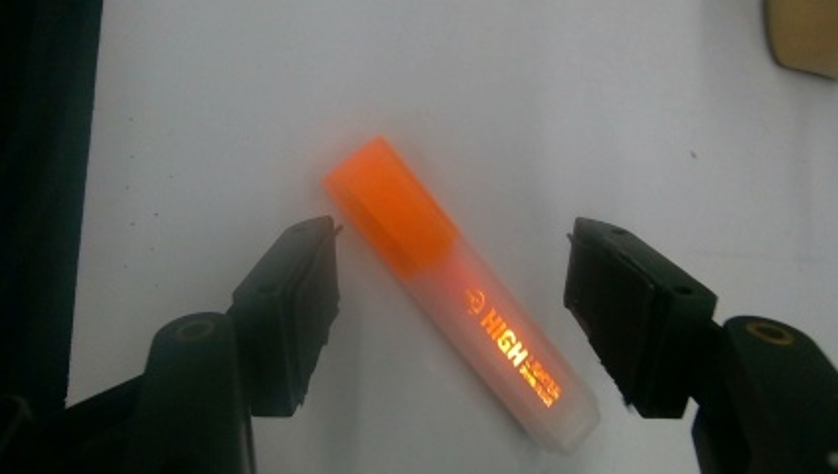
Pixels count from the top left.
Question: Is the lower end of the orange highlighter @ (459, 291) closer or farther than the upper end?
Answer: Farther

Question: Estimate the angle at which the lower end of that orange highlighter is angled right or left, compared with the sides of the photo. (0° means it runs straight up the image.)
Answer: 39° right

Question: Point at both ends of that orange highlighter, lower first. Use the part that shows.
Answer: (582, 442) and (349, 158)

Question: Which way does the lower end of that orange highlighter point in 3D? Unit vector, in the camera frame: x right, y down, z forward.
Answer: x=0.63, y=0.77, z=0.12

